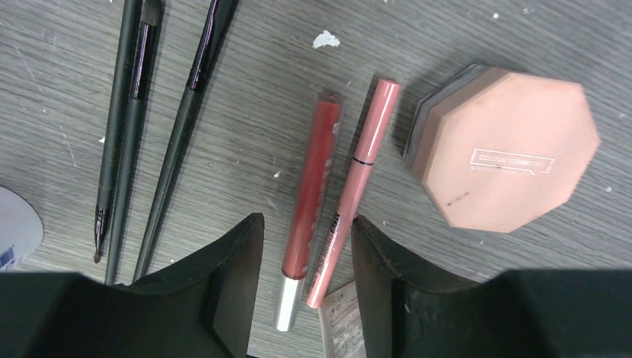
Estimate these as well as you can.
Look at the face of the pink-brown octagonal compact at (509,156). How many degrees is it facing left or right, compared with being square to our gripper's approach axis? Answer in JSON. {"direction": "right", "degrees": 1}
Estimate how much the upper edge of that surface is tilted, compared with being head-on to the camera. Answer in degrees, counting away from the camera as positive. -25
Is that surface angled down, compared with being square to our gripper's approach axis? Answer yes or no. no
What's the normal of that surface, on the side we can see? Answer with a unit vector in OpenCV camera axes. [0.02, 0.42, -0.91]
